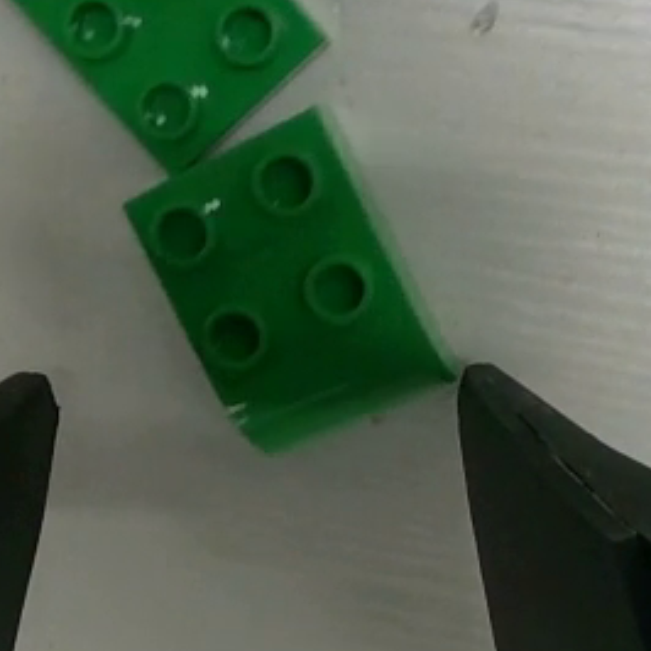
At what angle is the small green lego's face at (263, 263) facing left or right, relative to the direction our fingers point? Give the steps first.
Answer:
Normal (right, down, forward): (-0.12, 0.28, -0.95)
Fingers: (-0.03, -0.81, 0.59)
Result: 11° left.
